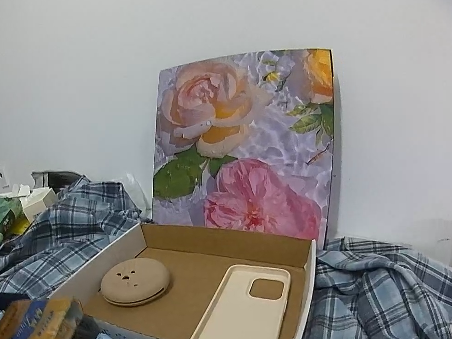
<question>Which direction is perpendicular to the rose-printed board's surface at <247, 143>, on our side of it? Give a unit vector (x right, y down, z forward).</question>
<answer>(-0.47, -0.10, -0.88)</answer>
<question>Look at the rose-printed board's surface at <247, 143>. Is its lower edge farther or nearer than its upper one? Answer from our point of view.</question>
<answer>Nearer.</answer>
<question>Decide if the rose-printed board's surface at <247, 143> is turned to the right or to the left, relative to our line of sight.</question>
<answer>Left.</answer>
